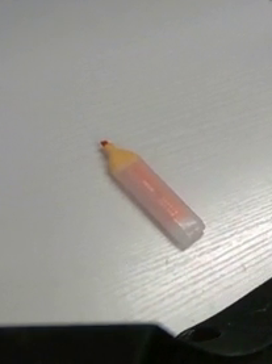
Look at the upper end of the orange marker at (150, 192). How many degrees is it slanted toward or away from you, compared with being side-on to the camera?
away from me by 20 deg

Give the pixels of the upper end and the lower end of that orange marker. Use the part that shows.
(102, 141) and (195, 240)

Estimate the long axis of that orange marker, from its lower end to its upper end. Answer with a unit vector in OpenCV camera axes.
[-0.60, -0.71, 0.36]

